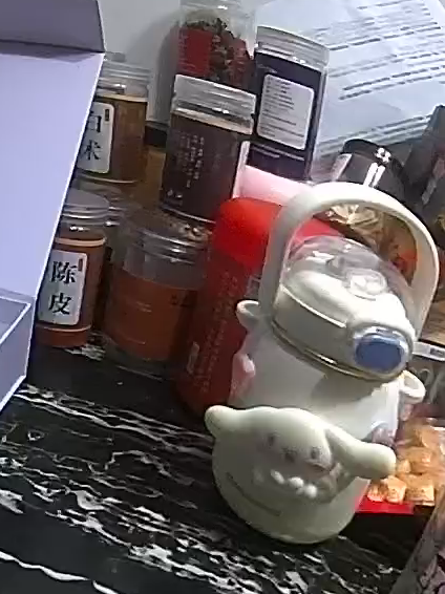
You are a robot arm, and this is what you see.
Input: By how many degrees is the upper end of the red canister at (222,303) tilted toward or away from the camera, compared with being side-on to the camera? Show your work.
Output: Ends: upper (245,193); lower (194,413)
Axis, lower to upper (right, down, forward): x=0.26, y=-0.94, z=-0.23
Result: 14° toward
